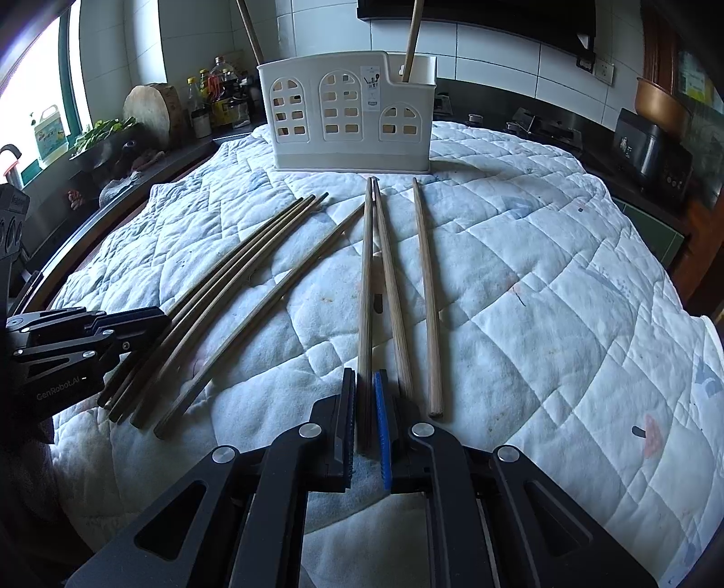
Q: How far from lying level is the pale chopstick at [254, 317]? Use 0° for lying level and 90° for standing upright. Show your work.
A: Ends: lower [157, 436]; upper [365, 207]
Axis, upper to lower (right, down, forward): x=-0.48, y=0.65, z=-0.60
Up: x=-0.04, y=-0.68, z=-0.73
Result: 1°
